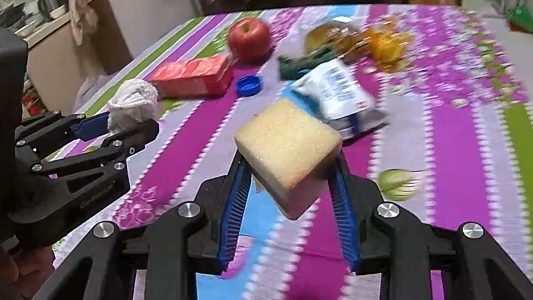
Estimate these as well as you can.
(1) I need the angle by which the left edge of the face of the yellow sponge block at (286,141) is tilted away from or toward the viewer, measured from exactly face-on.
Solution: Away from the viewer by 5 deg
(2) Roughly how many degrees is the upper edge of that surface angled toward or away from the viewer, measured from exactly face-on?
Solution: Away from the viewer by 29 deg
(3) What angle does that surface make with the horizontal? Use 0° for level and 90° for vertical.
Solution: 17 deg
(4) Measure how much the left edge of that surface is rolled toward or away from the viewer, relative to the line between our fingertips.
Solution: Away from the viewer by 4 deg
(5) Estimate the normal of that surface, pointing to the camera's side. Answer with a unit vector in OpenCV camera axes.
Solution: x=-0.13, y=-0.46, z=-0.88
